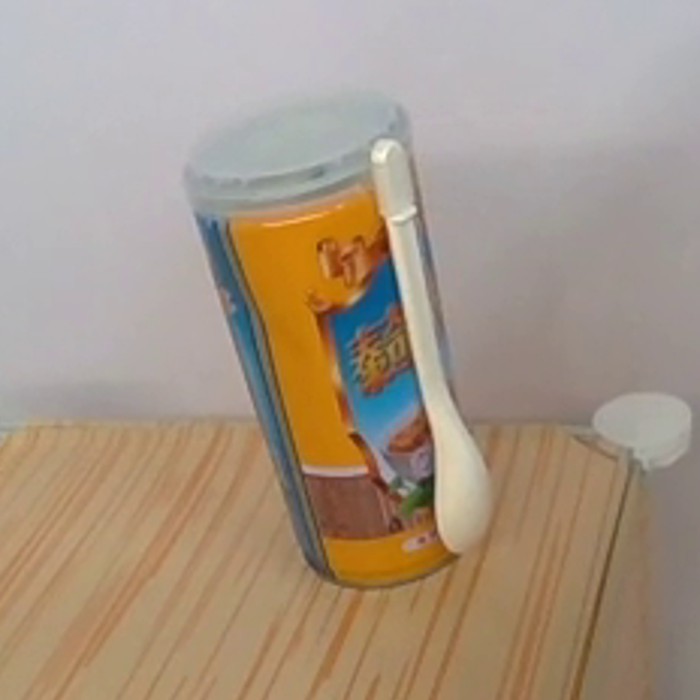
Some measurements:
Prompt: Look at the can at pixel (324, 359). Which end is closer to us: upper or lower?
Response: Upper

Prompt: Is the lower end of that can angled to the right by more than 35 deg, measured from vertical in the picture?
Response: No

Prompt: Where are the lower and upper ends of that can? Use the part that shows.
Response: (383, 584) and (259, 112)

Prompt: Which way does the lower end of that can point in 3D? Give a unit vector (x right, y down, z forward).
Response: [0.22, 0.87, 0.44]

